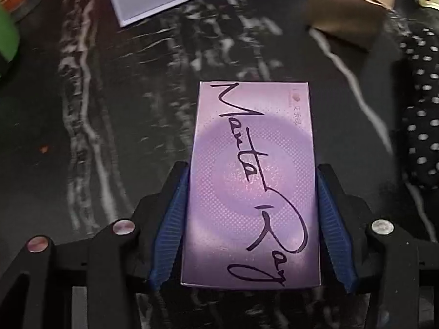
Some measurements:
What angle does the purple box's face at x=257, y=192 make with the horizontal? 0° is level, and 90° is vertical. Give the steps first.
Normal (right, down, forward): x=-0.08, y=-0.34, z=-0.94
Up: x=-0.08, y=-0.33, z=-0.94
Result: 1°
